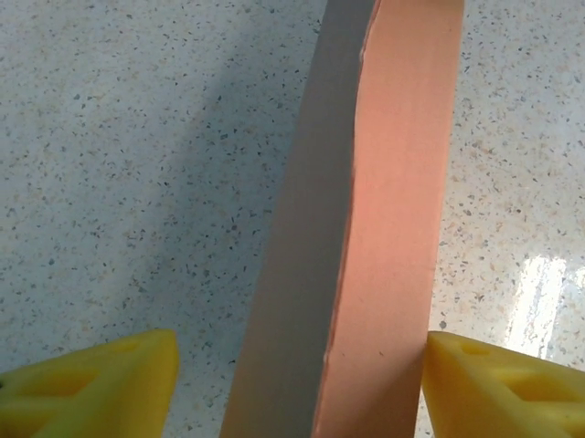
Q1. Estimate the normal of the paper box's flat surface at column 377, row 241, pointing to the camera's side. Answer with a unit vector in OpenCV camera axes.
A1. [0.28, -0.17, -0.95]

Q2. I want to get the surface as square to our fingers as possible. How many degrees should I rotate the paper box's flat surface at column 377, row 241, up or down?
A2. turn it 37° down

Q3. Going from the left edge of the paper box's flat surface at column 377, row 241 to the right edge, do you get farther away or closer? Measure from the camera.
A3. farther away

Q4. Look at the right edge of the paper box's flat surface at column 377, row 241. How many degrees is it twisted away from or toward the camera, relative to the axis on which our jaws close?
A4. 17° away

